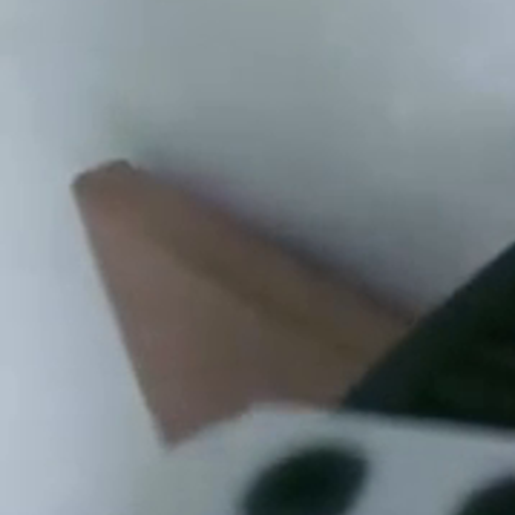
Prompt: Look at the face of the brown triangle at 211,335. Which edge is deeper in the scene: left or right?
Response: the left edge

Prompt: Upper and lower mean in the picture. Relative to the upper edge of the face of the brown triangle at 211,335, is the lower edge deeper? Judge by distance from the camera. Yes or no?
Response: yes

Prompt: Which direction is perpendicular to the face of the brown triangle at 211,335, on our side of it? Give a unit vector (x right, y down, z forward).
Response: x=-0.55, y=0.32, z=-0.77

